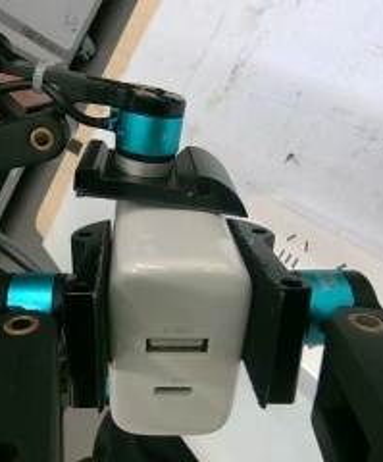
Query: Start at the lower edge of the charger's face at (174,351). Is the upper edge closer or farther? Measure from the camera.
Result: Closer.
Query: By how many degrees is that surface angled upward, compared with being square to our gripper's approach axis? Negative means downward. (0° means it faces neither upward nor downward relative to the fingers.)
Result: -5
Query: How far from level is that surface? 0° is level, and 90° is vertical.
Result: 62°.
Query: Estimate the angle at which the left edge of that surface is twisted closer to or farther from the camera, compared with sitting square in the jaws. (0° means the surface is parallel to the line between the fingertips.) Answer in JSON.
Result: {"direction": "closer", "degrees": 2}
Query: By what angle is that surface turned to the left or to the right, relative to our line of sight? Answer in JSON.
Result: {"direction": "right", "degrees": 10}
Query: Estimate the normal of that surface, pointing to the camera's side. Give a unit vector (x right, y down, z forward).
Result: x=0.18, y=0.39, z=-0.90
